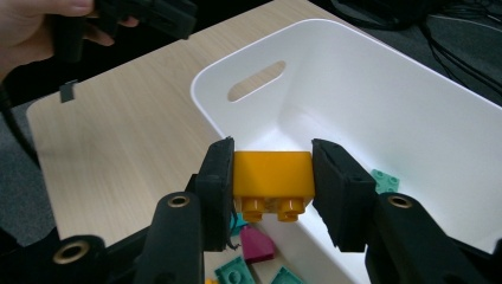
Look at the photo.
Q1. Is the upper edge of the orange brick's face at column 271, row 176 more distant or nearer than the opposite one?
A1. more distant

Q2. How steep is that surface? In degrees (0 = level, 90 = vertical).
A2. 10°

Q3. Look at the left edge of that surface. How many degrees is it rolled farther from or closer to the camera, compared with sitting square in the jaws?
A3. 0°

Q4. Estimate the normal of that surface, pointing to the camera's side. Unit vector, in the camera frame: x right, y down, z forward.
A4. x=0.01, y=-0.42, z=-0.91

